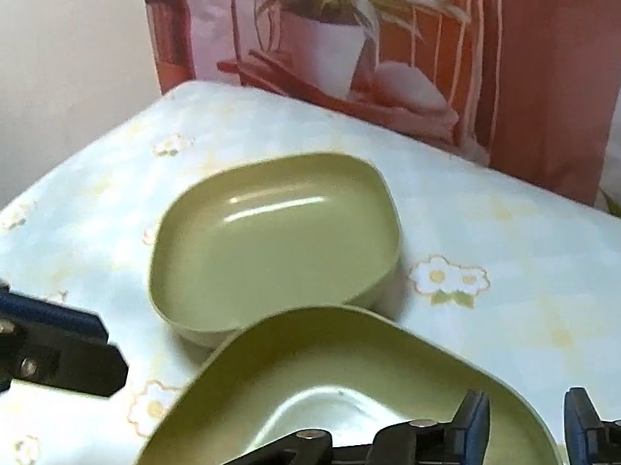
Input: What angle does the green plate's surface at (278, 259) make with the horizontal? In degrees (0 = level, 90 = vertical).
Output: 4°
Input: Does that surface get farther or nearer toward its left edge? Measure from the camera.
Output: Farther
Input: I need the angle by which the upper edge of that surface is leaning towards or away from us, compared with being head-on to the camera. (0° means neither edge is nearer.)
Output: 46° away
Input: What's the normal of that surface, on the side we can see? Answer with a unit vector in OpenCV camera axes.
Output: x=-0.21, y=-0.74, z=-0.65
